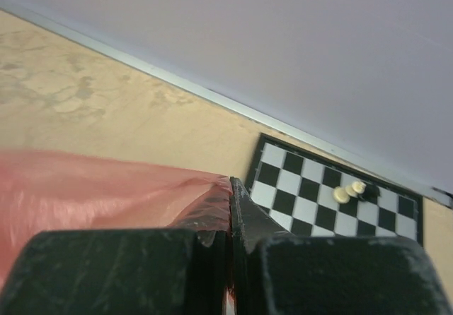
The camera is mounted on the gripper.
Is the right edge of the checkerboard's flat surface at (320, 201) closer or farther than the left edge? farther
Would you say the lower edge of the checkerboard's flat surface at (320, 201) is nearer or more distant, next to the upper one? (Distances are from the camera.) nearer
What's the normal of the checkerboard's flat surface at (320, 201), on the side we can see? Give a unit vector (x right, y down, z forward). [0.19, -0.38, -0.90]
